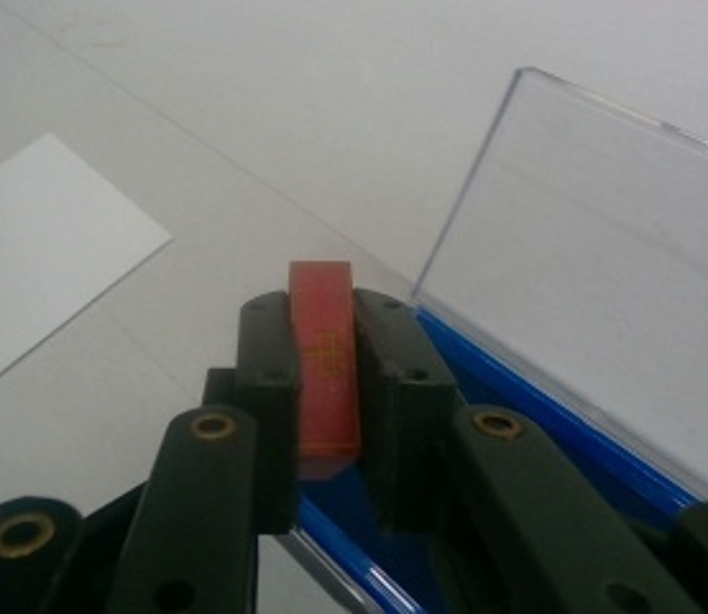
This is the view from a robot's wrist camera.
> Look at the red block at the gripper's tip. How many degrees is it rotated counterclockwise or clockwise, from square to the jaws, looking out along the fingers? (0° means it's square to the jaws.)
counterclockwise by 3 degrees
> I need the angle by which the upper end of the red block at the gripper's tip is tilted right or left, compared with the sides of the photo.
left by 5 degrees
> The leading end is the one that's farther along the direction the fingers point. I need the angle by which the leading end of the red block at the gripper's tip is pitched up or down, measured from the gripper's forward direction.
up by 46 degrees
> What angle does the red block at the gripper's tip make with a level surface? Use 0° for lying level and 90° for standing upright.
5 degrees
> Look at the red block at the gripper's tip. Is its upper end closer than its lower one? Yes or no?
no
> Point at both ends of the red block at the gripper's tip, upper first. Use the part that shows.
column 318, row 260 and column 336, row 479
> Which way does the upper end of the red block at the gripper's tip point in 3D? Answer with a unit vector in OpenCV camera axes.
(-0.10, -0.90, 0.43)
